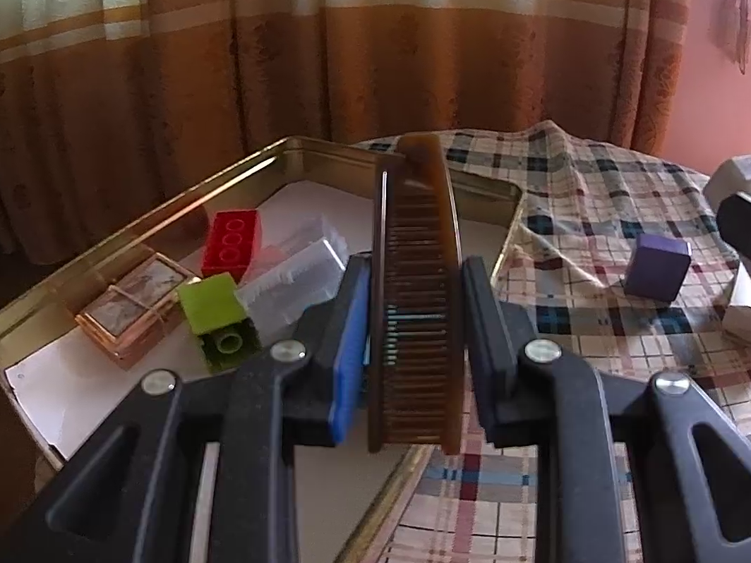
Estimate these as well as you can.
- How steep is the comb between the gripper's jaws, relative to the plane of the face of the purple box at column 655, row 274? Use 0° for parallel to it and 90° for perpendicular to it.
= 51°
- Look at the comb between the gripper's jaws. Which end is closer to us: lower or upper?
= the lower end
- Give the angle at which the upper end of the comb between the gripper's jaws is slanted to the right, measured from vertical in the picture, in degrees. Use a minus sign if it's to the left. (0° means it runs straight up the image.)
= 0
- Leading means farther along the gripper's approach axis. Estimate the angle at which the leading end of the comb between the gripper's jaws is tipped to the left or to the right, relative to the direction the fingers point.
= 0°
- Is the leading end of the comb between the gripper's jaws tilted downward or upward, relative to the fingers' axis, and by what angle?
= 35° upward
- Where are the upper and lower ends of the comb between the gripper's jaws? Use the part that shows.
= column 413, row 134 and column 415, row 455
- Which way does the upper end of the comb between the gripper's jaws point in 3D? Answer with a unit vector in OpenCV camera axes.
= x=0.04, y=-0.92, z=0.40
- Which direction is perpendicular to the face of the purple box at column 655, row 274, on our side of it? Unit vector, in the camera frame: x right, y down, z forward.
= x=-0.48, y=0.53, z=-0.70
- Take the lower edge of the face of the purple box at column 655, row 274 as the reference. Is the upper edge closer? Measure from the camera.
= yes
